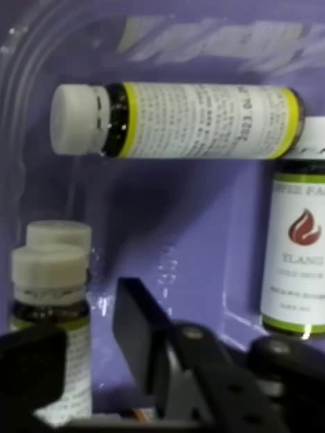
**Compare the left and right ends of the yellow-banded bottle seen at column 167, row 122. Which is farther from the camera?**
Right.

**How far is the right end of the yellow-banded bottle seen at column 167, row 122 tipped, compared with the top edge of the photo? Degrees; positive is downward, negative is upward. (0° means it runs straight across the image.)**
0

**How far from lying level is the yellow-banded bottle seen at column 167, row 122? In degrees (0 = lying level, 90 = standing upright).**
2°.

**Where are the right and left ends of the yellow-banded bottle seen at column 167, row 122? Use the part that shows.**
column 303, row 122 and column 49, row 123

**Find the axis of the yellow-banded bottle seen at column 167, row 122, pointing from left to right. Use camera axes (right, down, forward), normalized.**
[0.88, -0.02, 0.48]

